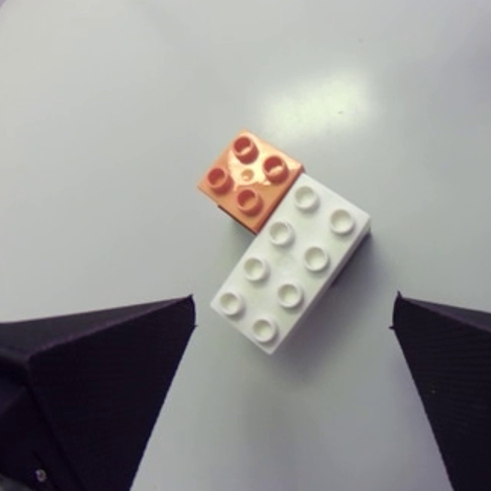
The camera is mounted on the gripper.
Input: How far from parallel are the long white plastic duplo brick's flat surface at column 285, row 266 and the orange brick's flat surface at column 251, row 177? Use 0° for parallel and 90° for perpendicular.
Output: 1°
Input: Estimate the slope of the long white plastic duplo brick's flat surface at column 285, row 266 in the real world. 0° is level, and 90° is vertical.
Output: 5°
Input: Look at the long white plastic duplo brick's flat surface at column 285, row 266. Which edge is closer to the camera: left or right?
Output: right
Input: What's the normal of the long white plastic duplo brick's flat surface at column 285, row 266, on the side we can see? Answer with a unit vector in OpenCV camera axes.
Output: (-0.27, -0.10, -0.96)
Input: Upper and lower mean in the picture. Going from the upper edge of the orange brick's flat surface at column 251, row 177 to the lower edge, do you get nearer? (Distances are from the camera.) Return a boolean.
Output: true
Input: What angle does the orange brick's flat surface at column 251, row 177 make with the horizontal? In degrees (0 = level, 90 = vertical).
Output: 5°
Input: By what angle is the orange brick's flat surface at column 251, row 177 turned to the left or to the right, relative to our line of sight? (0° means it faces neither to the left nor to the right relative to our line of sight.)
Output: left by 15°
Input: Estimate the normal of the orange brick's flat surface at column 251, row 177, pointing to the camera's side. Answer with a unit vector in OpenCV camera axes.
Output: (-0.26, -0.11, -0.96)
